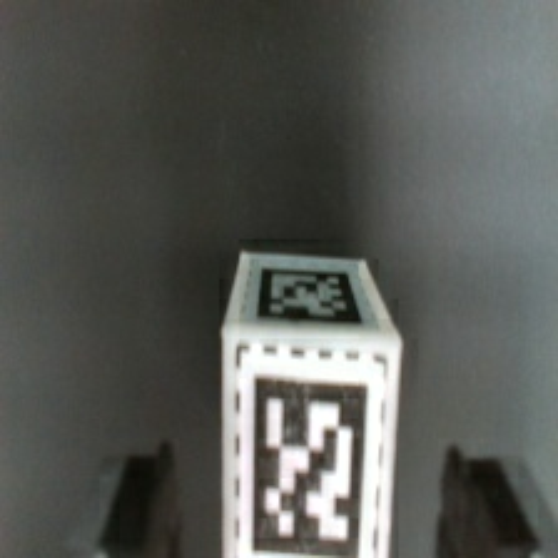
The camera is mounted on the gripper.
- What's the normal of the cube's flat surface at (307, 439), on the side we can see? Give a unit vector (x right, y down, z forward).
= [-0.01, 0.27, -0.96]
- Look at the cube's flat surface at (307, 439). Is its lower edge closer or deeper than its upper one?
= deeper
